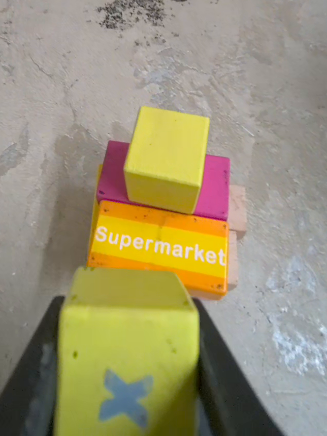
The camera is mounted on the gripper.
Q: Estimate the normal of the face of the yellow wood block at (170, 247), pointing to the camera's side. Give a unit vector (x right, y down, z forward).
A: [0.05, -0.32, -0.95]
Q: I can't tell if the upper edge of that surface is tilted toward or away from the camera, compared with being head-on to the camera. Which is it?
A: away
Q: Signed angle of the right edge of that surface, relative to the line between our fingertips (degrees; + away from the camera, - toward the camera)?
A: -3
